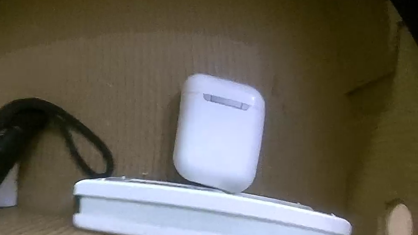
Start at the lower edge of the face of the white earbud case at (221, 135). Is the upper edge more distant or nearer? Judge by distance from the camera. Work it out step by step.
Normal (right, down, forward): [0.20, -0.27, -0.94]
Result: More distant.
